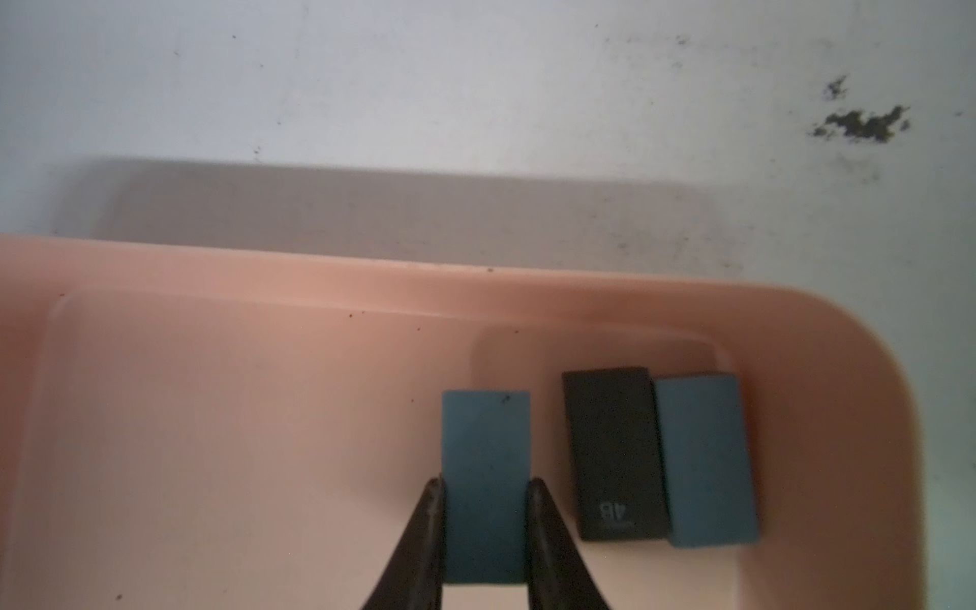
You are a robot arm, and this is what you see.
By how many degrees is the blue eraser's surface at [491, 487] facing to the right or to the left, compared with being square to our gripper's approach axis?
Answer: right by 2°
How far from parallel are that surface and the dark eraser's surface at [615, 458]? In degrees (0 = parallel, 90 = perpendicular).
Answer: 8°
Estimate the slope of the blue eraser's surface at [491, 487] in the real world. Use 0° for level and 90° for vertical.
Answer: 8°
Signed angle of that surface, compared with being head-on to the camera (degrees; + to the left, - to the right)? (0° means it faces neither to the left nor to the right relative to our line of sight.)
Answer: -3
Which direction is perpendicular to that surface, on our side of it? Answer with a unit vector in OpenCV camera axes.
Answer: (0.04, -0.19, -0.98)
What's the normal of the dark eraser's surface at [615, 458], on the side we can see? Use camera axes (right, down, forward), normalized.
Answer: (-0.07, -0.10, -0.99)
